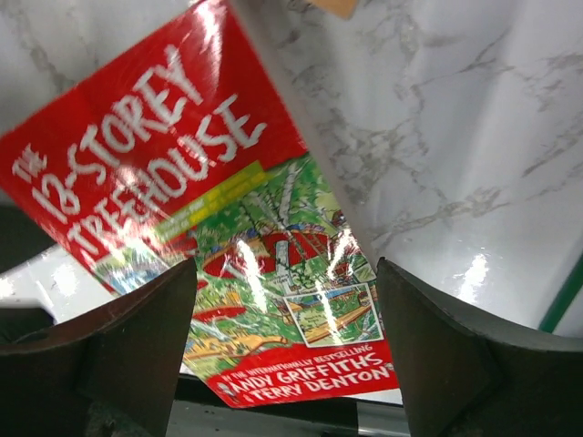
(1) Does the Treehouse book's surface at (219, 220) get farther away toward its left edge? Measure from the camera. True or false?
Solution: True
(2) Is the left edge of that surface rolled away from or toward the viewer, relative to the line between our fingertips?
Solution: Away
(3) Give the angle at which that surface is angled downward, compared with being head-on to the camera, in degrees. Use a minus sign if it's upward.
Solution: 38
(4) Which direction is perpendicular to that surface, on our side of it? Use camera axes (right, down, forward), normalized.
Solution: [-0.16, 0.58, -0.80]
